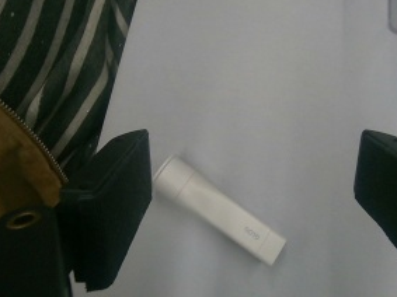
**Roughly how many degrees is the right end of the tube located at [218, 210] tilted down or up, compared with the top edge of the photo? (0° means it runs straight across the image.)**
down by 36 deg

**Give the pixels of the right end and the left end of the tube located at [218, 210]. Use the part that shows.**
[279, 254] and [160, 168]

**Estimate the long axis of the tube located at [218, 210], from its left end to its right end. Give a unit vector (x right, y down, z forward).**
(0.81, 0.59, -0.06)

